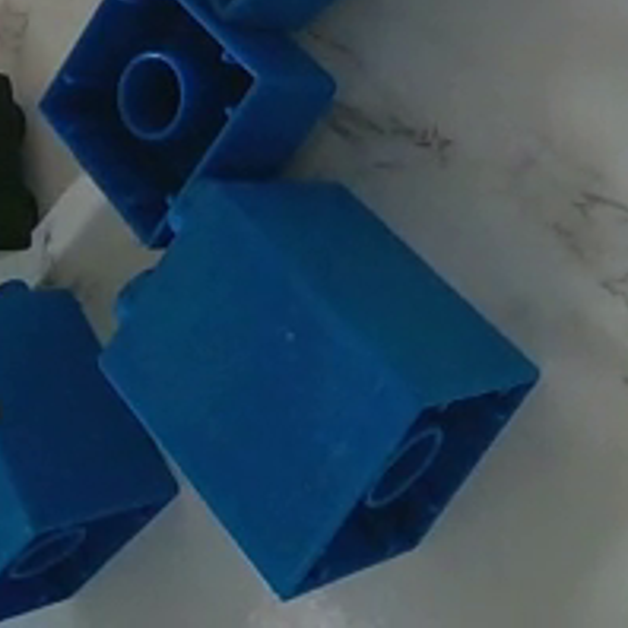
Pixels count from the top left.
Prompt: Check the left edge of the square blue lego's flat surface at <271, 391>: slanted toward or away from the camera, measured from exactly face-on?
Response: Away from the camera

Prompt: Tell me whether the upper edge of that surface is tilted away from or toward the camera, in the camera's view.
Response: Toward the camera

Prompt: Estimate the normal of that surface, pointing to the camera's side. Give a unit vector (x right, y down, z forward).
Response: [-0.53, 0.08, -0.84]

